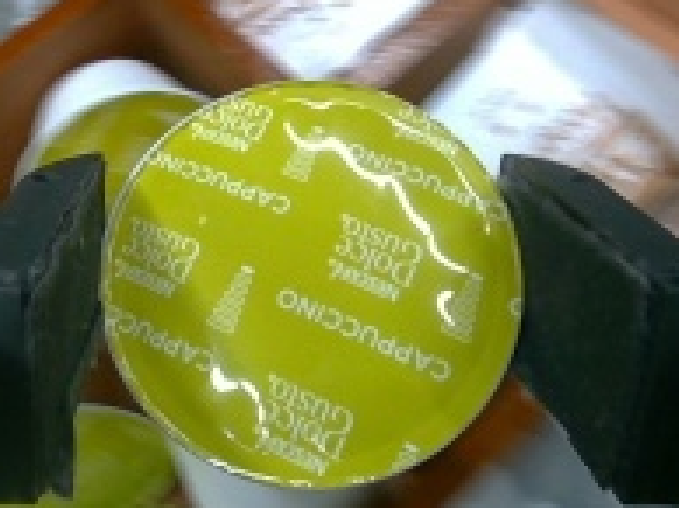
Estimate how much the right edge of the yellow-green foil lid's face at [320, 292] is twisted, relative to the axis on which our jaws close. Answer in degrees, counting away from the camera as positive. -4
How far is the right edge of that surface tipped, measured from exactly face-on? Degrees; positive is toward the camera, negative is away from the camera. -3
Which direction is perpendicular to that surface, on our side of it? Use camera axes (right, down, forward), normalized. x=0.08, y=-0.03, z=-1.00
